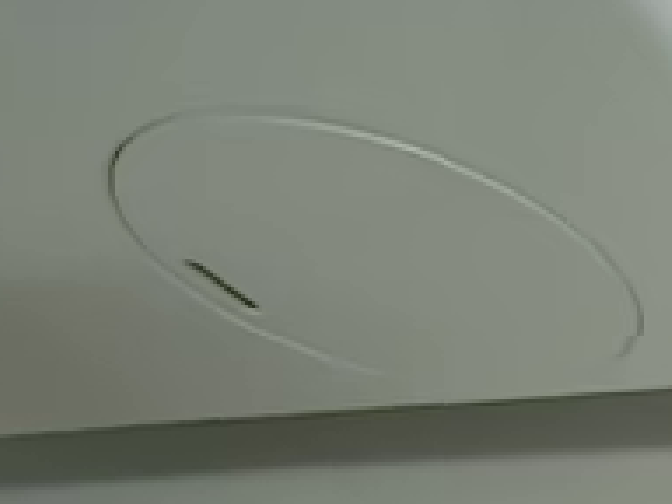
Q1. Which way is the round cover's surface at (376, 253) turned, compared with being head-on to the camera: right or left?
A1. Left.

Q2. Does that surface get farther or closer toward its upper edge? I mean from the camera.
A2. Closer.

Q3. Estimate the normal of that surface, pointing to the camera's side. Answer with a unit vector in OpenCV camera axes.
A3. [-0.30, 0.84, -0.45]

